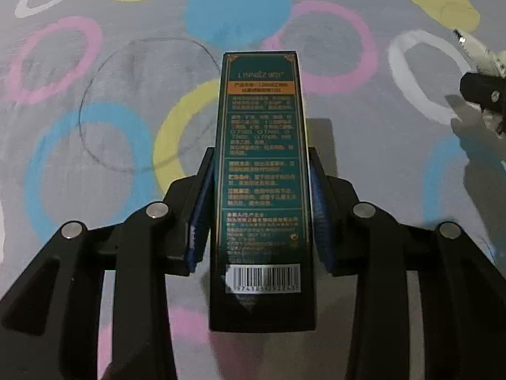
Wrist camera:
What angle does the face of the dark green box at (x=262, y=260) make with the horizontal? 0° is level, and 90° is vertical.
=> 5°
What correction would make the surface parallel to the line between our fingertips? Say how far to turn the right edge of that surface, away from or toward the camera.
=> turn it 2° away from the camera
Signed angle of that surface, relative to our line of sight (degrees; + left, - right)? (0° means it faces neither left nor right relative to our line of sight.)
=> 1
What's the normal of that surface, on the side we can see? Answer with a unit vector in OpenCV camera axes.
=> x=-0.05, y=-0.33, z=-0.94
